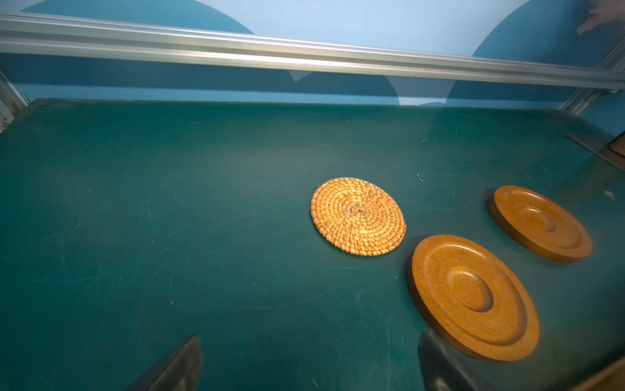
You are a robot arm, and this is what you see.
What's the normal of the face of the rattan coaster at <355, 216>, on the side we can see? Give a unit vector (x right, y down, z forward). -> (0.14, -0.69, -0.71)
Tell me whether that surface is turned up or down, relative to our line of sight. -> Up
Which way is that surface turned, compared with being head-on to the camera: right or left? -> Right
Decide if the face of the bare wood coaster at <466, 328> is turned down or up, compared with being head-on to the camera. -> Up
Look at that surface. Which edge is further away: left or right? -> Right
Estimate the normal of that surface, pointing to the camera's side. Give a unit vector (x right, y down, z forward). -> (0.15, -0.67, -0.73)
